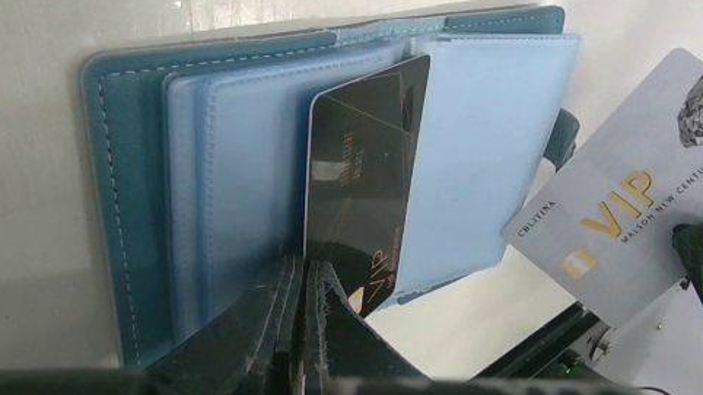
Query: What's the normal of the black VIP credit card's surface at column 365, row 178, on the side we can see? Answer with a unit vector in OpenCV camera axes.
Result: x=0.74, y=0.36, z=-0.57
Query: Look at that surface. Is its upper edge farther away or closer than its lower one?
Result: closer
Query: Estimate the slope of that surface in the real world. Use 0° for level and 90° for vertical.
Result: 6°
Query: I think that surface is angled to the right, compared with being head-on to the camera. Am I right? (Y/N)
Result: Y
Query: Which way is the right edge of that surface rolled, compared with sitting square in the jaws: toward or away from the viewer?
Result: away from the viewer
